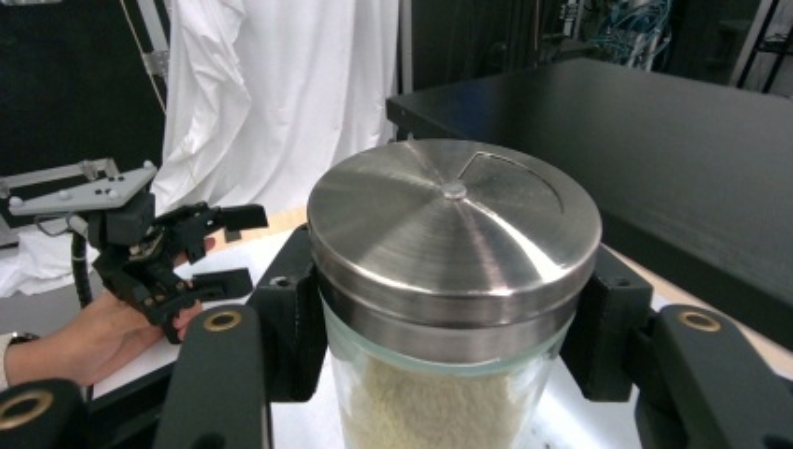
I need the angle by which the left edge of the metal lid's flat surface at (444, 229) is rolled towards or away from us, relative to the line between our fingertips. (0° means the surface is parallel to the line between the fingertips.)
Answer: 0°
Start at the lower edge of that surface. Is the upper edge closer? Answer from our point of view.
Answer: no
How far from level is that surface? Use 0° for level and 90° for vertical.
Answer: 3°
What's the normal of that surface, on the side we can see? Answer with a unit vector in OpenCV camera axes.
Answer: [0.01, -0.81, -0.58]
